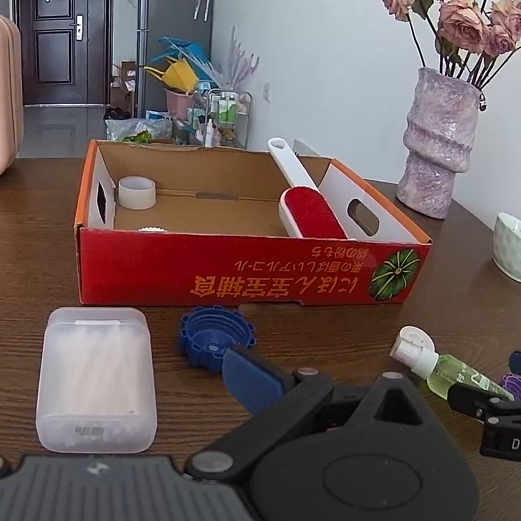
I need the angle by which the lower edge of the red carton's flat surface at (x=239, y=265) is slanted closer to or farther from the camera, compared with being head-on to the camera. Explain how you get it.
Normal (right, down, forward): x=0.29, y=0.60, z=-0.75
Result: 39° farther from the camera.
